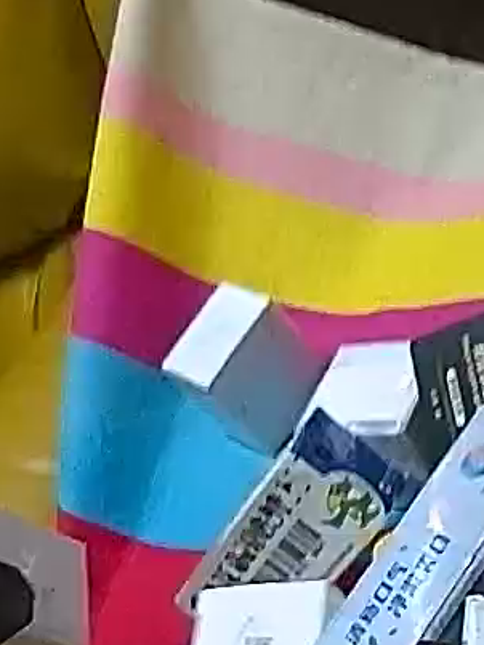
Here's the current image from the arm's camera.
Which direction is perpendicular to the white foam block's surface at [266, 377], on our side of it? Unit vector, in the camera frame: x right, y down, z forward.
(0.53, 0.19, -0.82)
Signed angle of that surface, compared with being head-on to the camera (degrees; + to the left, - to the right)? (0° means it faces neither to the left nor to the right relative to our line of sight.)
-35
